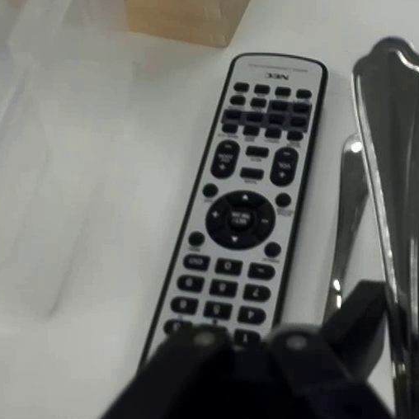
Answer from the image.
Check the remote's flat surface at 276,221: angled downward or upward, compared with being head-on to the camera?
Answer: Up
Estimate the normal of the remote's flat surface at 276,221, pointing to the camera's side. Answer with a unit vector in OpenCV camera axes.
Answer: x=-0.10, y=-0.53, z=-0.84
